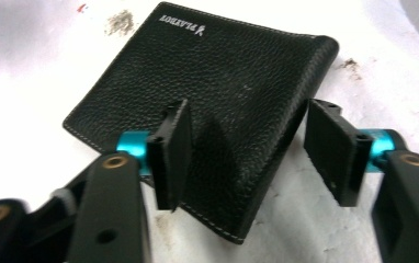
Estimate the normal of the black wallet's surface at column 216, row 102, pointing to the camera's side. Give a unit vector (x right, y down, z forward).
x=-0.33, y=-0.39, z=-0.86
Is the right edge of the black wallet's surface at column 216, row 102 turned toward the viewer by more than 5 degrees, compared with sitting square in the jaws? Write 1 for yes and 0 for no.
1
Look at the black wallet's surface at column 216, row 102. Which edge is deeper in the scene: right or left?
The left edge
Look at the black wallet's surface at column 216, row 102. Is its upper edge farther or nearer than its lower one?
Farther
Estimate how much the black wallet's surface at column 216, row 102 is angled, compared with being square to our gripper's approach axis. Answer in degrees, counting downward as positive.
-41
